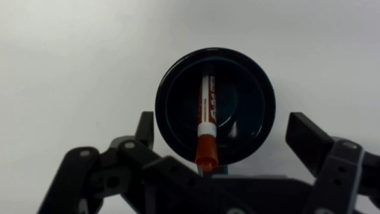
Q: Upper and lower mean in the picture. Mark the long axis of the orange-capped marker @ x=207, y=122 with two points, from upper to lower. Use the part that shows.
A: x=207, y=74 and x=206, y=171
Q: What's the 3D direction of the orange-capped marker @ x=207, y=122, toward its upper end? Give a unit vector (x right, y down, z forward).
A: [0.06, -0.78, 0.63]
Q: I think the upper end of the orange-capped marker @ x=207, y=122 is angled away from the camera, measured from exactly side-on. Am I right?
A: Yes.
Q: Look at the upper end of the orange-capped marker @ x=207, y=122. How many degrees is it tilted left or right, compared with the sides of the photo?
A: 1 degree right.
